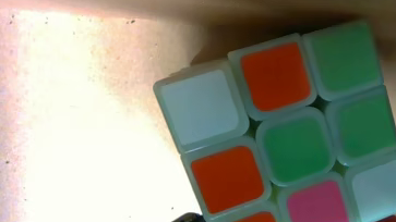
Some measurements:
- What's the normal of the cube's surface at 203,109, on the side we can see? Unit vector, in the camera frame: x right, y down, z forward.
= x=-0.15, y=0.13, z=-0.98
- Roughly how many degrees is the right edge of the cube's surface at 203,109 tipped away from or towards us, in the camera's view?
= towards us by 8 degrees
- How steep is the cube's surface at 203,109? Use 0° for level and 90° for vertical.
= 2 degrees
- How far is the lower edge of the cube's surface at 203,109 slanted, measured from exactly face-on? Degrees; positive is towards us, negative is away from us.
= -7
